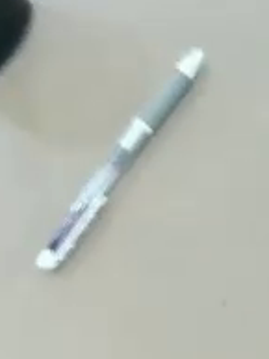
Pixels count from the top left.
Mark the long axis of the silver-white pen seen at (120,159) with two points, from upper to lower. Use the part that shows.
(203,52) and (42,270)
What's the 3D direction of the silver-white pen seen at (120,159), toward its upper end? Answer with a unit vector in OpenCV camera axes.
x=0.60, y=-0.80, z=0.05
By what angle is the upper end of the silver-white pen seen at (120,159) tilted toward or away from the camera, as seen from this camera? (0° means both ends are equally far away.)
3° away.
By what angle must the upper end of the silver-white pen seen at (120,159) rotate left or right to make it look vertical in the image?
Turn it 37° left.
